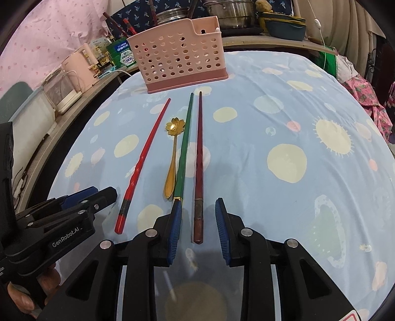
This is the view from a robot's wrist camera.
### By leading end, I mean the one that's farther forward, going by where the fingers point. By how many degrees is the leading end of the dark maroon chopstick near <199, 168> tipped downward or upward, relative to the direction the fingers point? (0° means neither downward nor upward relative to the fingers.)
Up by 40°

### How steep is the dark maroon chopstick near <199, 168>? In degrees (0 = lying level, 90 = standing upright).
0°

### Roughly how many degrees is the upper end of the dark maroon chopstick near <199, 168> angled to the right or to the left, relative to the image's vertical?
Right by 1°

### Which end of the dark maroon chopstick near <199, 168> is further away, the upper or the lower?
Upper

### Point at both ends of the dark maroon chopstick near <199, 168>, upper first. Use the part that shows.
<200, 91> and <198, 244>

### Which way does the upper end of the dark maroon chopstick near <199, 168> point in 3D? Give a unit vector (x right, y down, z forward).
[0.02, -0.79, 0.61]

